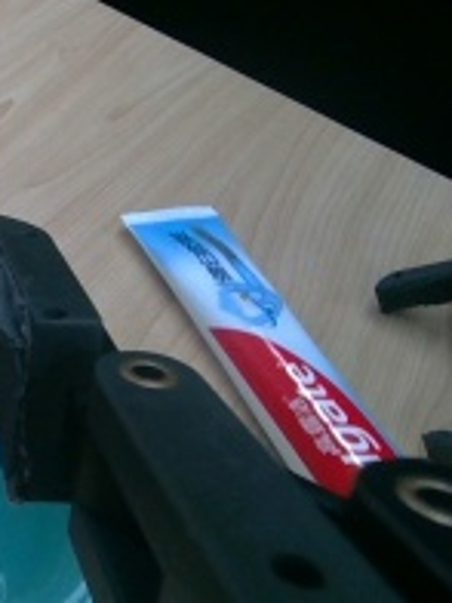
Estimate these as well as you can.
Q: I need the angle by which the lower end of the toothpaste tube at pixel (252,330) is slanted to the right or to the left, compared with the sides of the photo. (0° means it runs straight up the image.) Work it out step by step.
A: Ends: lower (361,488); upper (157,194)
Result: To the right by 35 degrees
